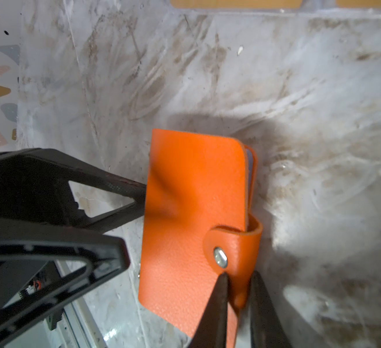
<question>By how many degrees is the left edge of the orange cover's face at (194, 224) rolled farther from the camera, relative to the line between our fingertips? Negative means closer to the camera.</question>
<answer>31</answer>
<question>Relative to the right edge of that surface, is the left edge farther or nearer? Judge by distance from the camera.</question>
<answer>farther</answer>
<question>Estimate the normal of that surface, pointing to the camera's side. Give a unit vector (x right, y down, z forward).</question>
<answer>x=-0.70, y=0.07, z=-0.71</answer>
